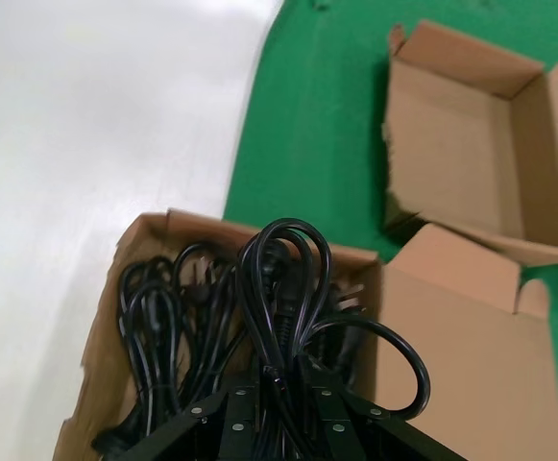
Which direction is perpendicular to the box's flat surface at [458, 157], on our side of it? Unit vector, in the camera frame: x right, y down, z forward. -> [0.29, -0.32, -0.90]
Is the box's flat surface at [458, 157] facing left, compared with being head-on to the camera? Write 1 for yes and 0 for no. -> 0
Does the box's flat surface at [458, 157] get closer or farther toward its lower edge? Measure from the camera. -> closer
